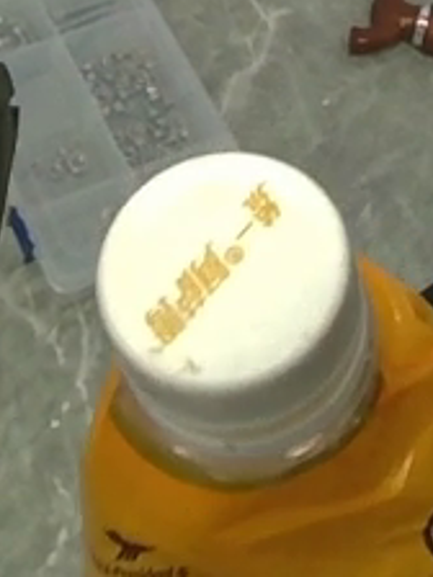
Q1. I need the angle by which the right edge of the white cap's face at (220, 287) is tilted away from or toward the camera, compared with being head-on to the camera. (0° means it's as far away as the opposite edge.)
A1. Toward by 5 degrees

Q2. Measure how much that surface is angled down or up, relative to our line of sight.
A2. Up by 14 degrees

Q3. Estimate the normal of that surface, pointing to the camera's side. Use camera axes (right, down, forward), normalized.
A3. [-0.09, -0.23, -0.97]

